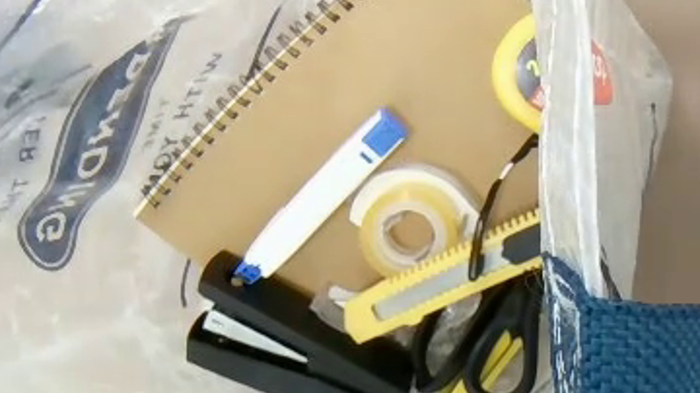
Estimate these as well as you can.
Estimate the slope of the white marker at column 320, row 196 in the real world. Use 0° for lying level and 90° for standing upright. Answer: 4°
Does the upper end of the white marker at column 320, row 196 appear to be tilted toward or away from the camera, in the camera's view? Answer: Toward
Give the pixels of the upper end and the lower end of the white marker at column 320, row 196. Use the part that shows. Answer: column 400, row 116 and column 244, row 280
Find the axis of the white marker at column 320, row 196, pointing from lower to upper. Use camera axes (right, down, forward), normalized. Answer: x=0.67, y=-0.70, z=-0.24
